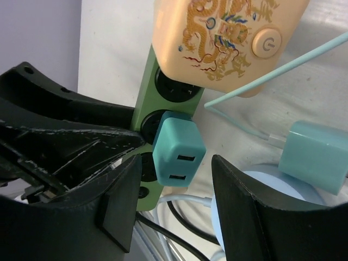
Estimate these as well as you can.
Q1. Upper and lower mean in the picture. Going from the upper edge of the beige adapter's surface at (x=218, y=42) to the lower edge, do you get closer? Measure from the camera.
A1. no

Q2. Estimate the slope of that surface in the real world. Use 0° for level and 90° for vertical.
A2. 54°

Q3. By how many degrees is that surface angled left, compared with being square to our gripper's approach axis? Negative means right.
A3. -3

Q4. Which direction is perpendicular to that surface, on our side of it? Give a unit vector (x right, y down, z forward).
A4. (0.03, 0.58, -0.81)

